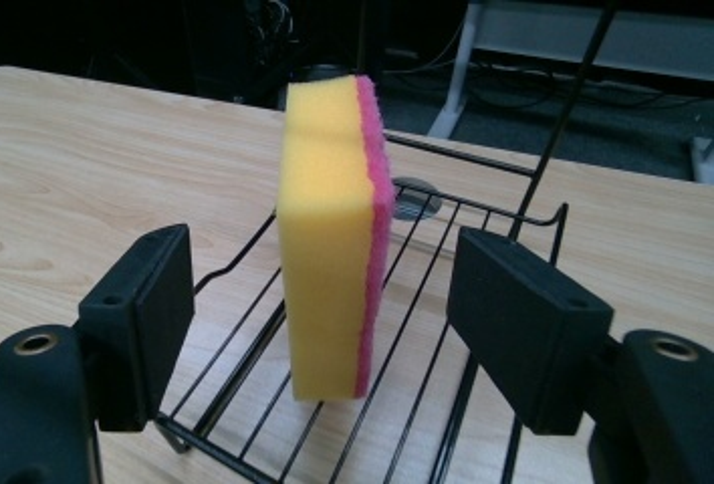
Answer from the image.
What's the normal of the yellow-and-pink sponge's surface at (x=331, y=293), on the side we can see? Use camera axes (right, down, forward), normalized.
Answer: (0.04, 0.71, -0.71)
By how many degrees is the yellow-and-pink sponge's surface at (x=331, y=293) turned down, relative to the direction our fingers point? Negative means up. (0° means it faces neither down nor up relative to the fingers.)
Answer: 28
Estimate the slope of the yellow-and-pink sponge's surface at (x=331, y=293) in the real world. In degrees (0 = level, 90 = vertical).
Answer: 89 degrees
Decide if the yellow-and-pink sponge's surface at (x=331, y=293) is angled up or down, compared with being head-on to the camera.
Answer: down
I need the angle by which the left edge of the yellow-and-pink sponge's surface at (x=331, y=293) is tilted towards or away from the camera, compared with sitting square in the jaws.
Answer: 4 degrees away from the camera
